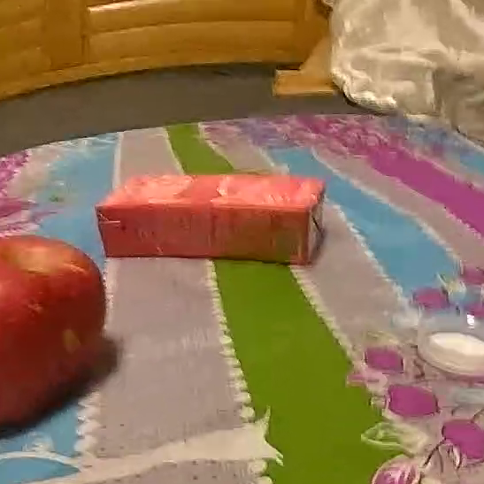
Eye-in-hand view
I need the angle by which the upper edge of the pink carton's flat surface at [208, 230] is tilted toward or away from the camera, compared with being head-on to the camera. toward by 7°
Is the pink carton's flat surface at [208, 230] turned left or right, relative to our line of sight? left
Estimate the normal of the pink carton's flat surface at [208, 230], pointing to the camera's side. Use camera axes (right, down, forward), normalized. [-0.27, 0.13, -0.95]
